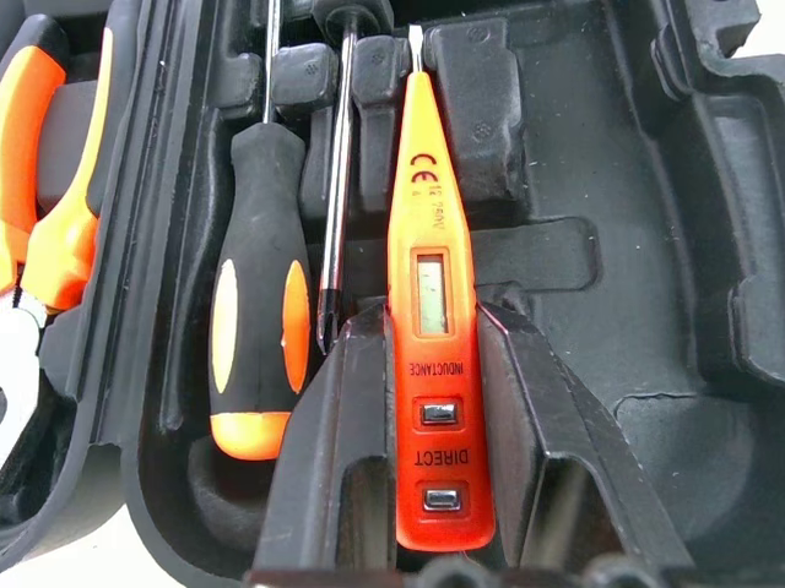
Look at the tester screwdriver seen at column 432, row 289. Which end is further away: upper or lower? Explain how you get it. Ends: lower column 449, row 550; upper column 413, row 27
Axis, upper to lower (right, down, forward): (0.03, 0.91, -0.42)
Result: Upper
